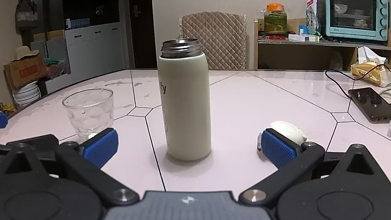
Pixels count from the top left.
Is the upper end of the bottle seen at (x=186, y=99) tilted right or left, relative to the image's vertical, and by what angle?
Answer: Left by 2°.
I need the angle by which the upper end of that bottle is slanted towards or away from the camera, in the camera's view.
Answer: Towards the camera by 22°.
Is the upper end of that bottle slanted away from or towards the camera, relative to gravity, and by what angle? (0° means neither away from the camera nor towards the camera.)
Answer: Away from the camera by 2°.
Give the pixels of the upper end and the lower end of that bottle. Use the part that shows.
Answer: (x=183, y=38) and (x=188, y=160)
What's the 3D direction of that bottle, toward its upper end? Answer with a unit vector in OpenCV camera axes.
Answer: x=-0.03, y=-0.92, z=-0.39
